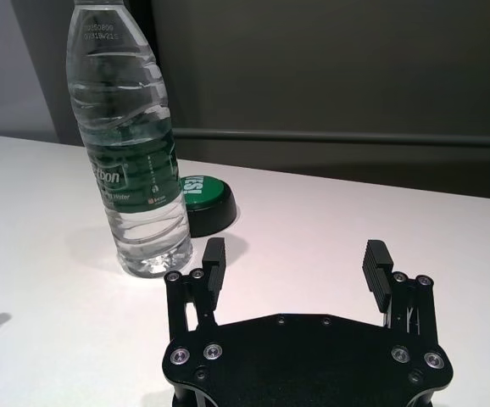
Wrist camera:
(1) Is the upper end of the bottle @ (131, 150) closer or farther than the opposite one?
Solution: Closer
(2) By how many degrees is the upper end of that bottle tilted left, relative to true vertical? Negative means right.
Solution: 1
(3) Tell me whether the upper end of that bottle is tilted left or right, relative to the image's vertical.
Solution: Left
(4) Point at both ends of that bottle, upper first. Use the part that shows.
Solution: (96, 0) and (161, 275)
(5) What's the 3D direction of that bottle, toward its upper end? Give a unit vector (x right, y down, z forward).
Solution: [-0.07, -0.88, -0.48]
